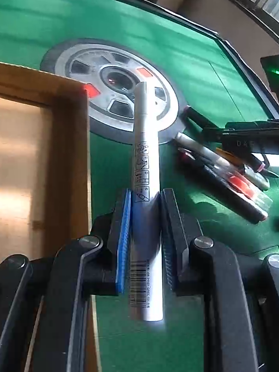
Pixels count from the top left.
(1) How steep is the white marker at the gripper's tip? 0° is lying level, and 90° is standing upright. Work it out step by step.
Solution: Ends: upper <146, 81>; lower <145, 320>
Axis, lower to upper (right, down, forward): x=0.02, y=-0.95, z=0.31
Up: x=0.42, y=-0.48, z=-0.77
Result: 13°.
